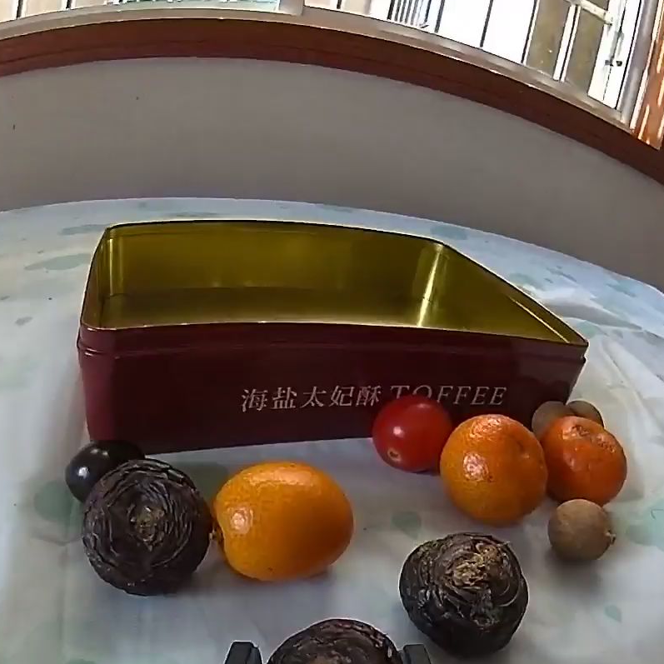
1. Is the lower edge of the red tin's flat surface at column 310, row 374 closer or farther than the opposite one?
farther
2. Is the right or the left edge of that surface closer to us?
left
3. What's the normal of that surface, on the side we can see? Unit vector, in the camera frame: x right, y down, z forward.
x=0.32, y=0.39, z=-0.86
